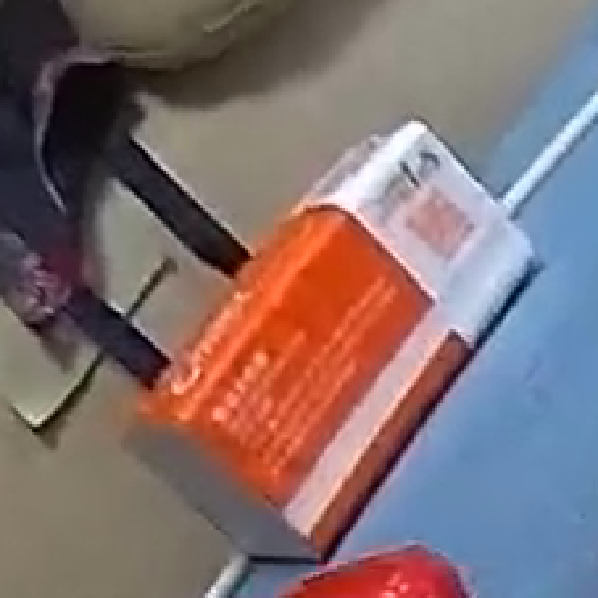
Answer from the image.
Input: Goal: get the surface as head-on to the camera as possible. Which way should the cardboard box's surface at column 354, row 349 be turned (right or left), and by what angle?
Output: turn it 21 deg left
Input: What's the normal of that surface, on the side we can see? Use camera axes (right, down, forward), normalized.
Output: (0.32, -0.12, -0.94)
